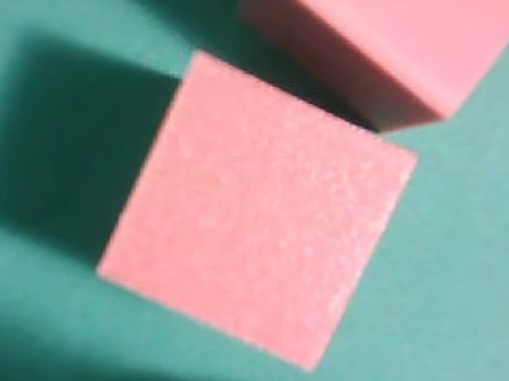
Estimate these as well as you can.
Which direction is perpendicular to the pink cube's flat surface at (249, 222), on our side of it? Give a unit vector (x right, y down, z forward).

[0.10, 0.01, -1.00]

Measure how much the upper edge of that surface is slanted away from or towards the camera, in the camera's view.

towards by 3°

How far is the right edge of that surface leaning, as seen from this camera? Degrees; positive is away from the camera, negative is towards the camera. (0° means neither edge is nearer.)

5

